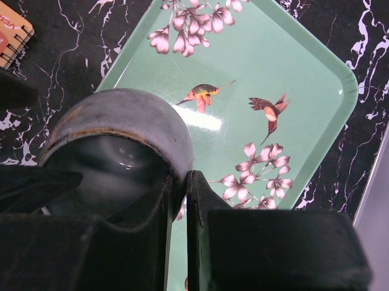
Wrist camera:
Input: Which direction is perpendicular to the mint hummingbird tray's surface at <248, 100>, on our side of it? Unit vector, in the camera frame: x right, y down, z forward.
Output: x=0.21, y=0.12, z=-0.97
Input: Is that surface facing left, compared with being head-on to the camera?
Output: no
